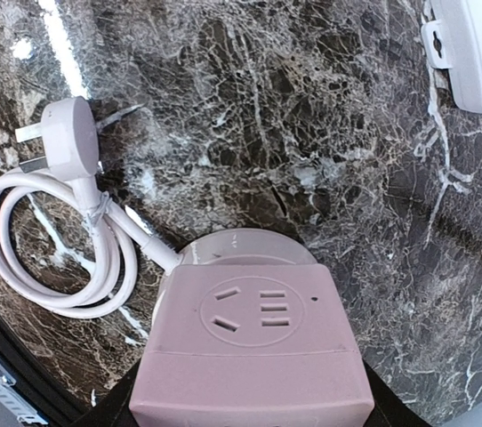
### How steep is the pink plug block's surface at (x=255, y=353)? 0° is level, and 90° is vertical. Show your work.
Normal (right, down, forward): (-0.01, -0.90, -0.44)
Up: (0.05, 0.38, -0.92)
Result: 86 degrees.

